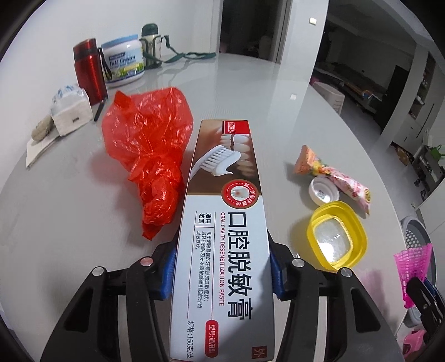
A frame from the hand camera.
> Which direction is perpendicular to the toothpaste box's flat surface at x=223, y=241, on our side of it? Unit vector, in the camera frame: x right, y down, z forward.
(0.00, -0.66, -0.75)
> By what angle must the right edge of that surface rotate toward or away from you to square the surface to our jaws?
Turn it 1 degree away from me.
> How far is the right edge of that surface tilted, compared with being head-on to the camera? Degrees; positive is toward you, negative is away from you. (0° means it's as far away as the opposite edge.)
0
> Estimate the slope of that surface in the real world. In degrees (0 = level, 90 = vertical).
5 degrees.
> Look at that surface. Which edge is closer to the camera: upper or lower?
Lower.
